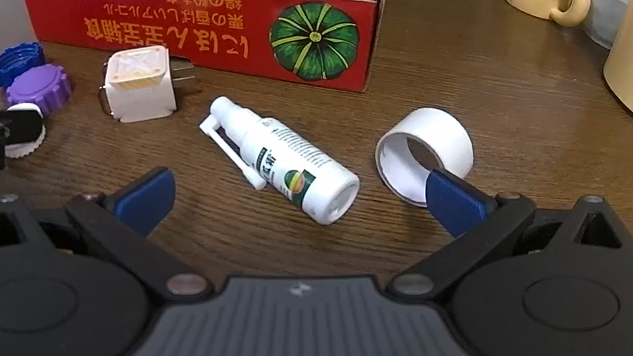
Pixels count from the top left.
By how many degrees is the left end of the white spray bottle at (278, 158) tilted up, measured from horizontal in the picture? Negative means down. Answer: 36
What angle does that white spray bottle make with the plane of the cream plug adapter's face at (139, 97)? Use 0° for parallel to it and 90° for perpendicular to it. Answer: 65 degrees
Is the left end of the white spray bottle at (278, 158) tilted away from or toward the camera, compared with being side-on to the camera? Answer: Away
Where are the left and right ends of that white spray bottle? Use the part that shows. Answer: (208, 107) and (349, 208)
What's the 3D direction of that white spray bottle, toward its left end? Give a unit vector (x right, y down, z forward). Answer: (-0.71, -0.49, 0.52)
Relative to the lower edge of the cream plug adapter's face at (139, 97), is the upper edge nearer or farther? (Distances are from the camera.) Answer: Nearer
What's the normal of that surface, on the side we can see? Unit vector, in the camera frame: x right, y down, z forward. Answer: (0.34, 0.70, -0.63)
